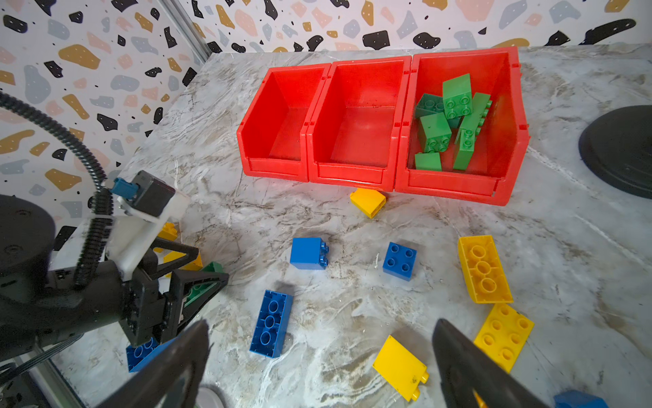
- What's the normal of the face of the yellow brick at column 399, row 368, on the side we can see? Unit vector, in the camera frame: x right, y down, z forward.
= x=-0.24, y=-0.44, z=-0.86
